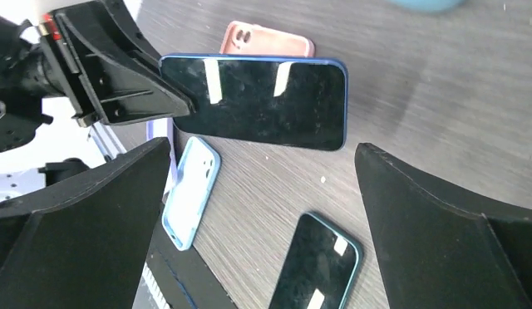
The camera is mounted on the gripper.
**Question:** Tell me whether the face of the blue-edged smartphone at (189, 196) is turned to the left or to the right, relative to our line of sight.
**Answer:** To the left.

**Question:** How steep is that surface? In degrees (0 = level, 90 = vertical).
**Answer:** 1 deg.

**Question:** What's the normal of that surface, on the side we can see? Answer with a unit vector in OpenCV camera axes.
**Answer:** (-0.69, -0.03, -0.72)

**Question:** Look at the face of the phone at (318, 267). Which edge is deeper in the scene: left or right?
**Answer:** The left edge.

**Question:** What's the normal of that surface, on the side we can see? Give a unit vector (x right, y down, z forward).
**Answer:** (-0.71, -0.03, -0.70)

